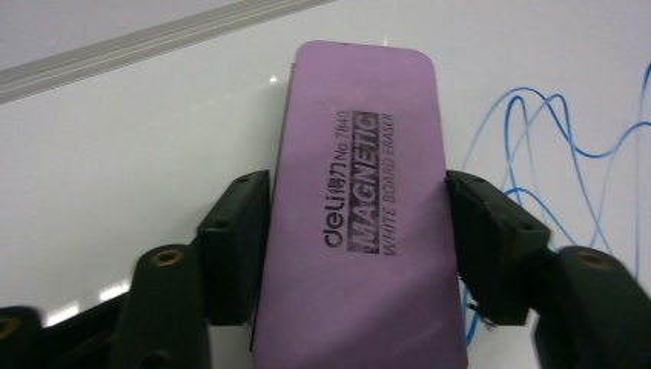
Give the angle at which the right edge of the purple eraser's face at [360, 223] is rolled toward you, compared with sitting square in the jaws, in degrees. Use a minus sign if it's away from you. -3
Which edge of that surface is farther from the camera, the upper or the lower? upper
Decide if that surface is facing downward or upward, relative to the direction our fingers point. up
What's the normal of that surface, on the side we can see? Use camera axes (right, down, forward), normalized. x=0.06, y=-0.38, z=-0.92
